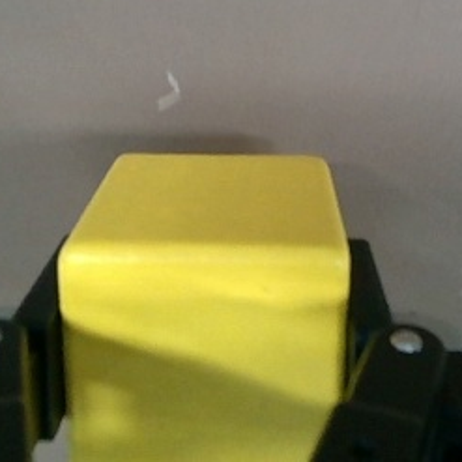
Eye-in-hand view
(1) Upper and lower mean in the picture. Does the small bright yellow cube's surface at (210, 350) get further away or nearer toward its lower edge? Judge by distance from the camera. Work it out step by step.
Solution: Normal (right, down, forward): [-0.03, 0.42, -0.91]
Result: Further away
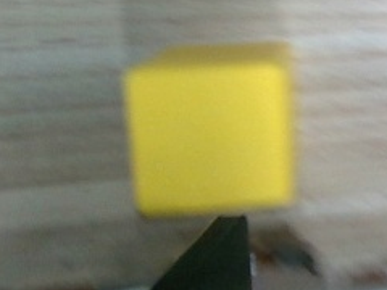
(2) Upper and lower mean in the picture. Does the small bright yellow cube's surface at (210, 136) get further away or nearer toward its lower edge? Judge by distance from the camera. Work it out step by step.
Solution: Normal (right, down, forward): [-0.16, 0.27, -0.95]
Result: Further away
